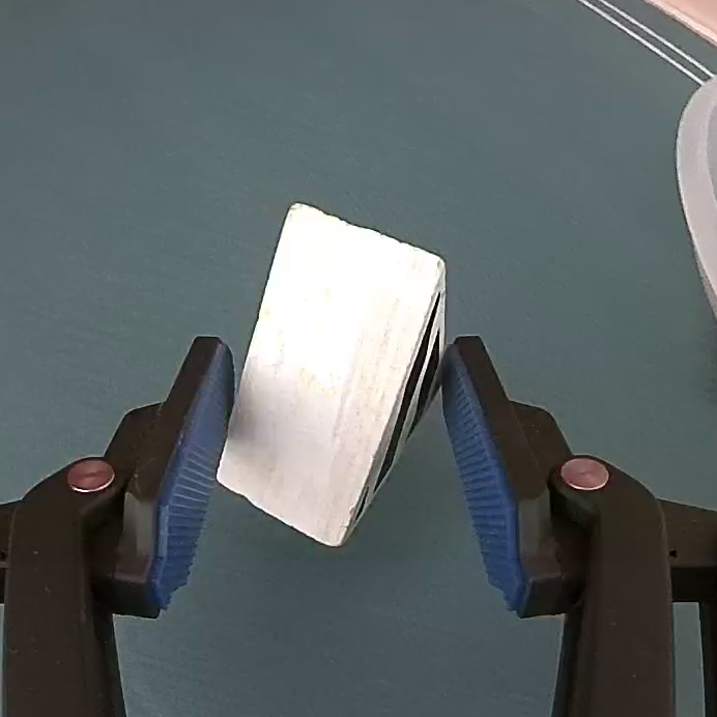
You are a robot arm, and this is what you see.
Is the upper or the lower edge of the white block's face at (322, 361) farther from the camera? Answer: Lower.
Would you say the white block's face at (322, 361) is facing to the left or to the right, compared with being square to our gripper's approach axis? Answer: Left.
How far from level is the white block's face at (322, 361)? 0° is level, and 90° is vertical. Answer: 49 degrees.
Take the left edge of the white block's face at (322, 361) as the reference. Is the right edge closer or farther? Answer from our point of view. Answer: Closer.
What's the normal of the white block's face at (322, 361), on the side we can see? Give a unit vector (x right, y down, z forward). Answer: (-0.46, 0.13, -0.88)
